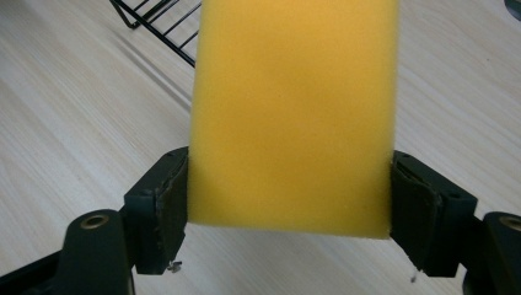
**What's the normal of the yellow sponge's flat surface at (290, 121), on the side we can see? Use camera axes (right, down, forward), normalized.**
x=-0.05, y=-0.01, z=-1.00

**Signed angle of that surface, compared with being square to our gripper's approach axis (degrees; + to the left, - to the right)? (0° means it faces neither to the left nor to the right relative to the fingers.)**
4

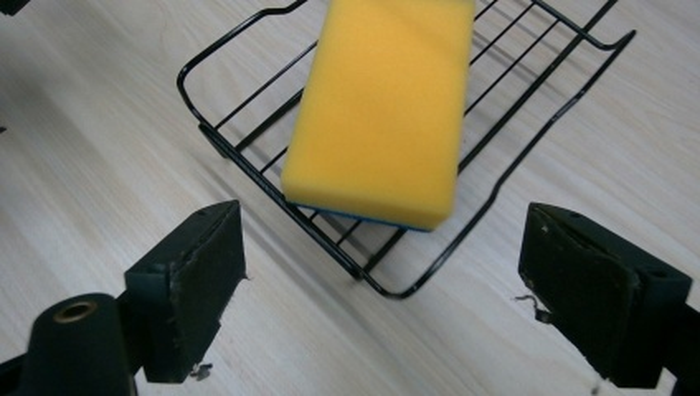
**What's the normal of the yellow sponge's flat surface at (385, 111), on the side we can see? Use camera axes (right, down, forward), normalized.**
x=0.03, y=-0.30, z=-0.95

